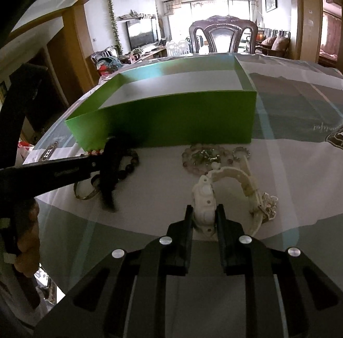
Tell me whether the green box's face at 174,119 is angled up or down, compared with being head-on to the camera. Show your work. Normal (right, down, forward): [-0.18, 0.79, -0.59]
Result: down
